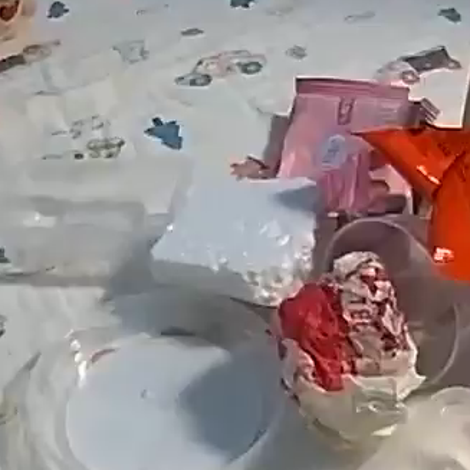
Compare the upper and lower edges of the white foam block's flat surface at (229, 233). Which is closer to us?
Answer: The lower edge
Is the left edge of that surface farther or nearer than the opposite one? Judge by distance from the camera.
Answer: Farther
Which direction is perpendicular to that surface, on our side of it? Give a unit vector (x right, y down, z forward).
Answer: x=-0.23, y=-0.73, z=-0.65
